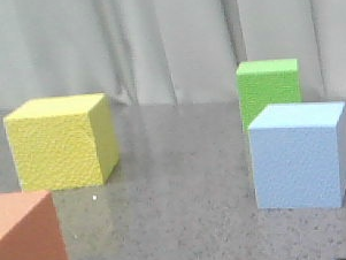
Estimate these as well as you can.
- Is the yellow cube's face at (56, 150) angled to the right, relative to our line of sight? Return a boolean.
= false
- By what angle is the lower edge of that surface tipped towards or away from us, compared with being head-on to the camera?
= 19 deg away
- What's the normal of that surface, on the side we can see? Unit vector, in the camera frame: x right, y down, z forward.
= (-0.09, 0.28, -0.96)
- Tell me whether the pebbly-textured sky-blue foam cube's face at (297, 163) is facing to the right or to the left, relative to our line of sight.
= left
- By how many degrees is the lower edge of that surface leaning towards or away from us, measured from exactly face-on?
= 21 deg away
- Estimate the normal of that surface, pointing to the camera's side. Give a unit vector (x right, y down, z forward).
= (-0.36, 0.29, -0.89)
